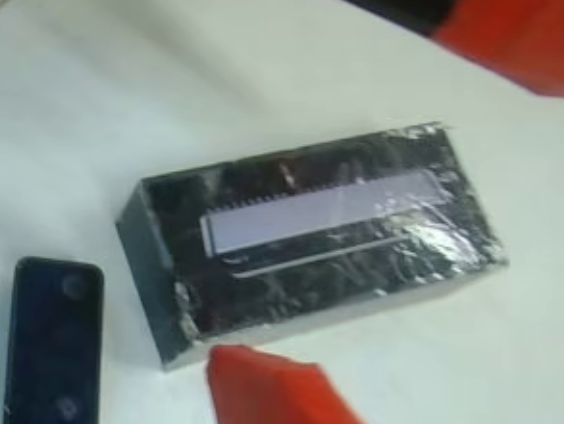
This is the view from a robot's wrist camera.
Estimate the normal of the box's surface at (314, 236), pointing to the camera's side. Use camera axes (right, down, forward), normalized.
x=0.48, y=-0.47, z=-0.74
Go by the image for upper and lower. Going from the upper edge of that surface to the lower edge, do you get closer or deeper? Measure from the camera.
closer
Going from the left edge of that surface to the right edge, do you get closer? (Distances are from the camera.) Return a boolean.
false
